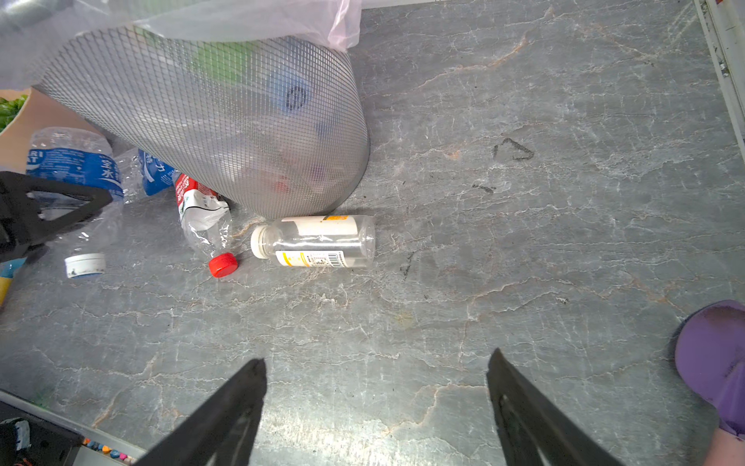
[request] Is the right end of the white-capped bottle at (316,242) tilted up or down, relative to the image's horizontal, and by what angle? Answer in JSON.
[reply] {"direction": "up", "degrees": 2}
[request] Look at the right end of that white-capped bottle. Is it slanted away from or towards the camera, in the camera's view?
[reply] towards
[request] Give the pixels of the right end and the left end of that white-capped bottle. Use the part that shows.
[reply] (375,240) and (250,245)
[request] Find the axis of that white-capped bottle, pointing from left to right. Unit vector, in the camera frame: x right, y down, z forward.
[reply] (0.97, -0.04, -0.23)
